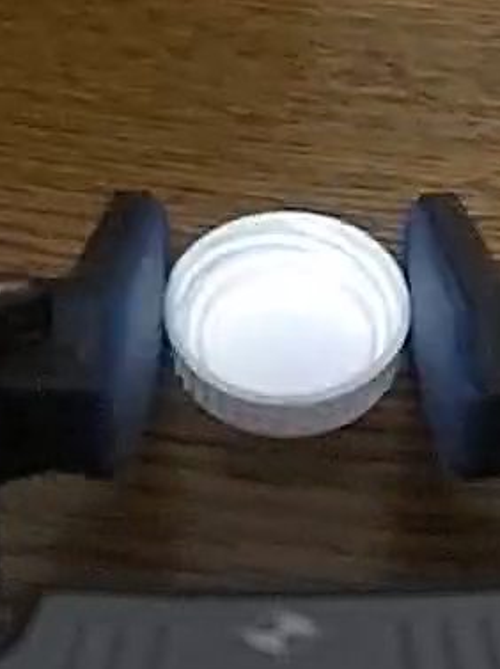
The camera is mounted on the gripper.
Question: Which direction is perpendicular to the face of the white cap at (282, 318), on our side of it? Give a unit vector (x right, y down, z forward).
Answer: (0.05, -0.44, -0.90)

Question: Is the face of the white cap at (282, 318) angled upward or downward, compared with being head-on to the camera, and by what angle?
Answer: Up by 27 degrees

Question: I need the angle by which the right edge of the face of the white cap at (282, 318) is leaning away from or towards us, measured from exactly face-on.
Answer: Away by 4 degrees

